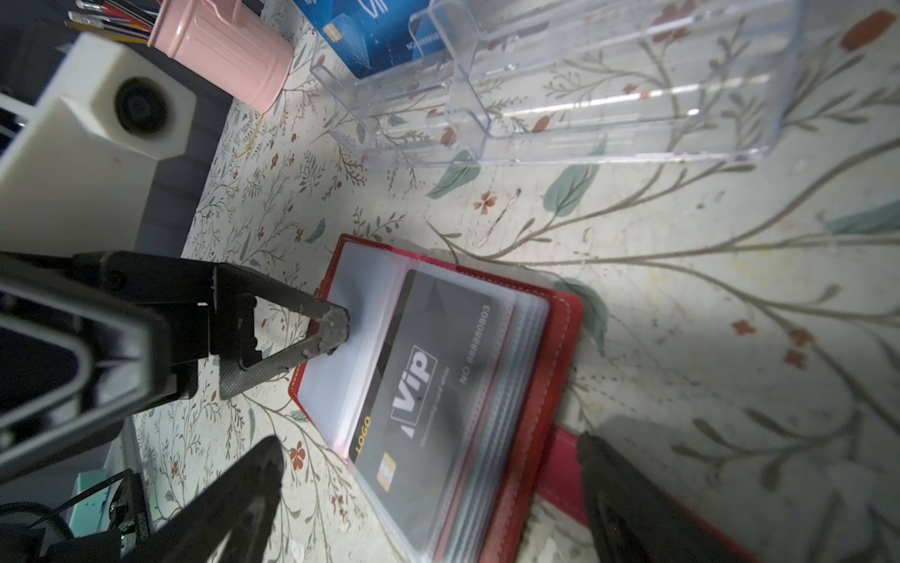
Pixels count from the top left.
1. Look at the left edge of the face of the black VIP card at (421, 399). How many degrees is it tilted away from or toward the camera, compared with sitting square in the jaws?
41 degrees away from the camera
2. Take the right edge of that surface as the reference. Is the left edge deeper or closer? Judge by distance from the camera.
deeper
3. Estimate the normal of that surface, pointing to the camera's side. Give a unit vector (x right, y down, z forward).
[-0.63, -0.24, -0.74]
